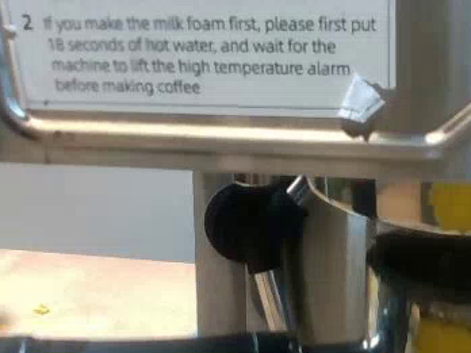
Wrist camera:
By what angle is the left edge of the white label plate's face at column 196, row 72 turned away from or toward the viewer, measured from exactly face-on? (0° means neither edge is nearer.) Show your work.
Normal (right, down, forward): (-0.23, 0.23, -0.94)
Result: 16 degrees away

